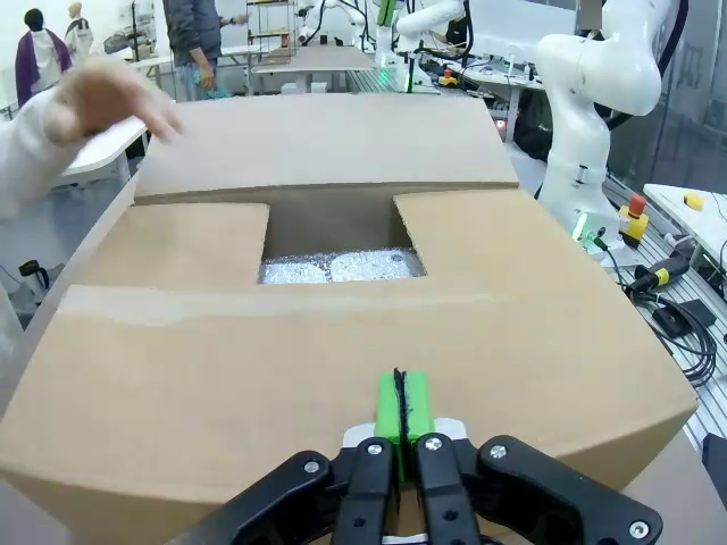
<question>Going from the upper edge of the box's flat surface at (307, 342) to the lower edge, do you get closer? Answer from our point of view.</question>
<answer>yes</answer>
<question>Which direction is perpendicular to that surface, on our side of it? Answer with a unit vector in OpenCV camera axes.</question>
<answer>x=0.03, y=-0.84, z=-0.54</answer>
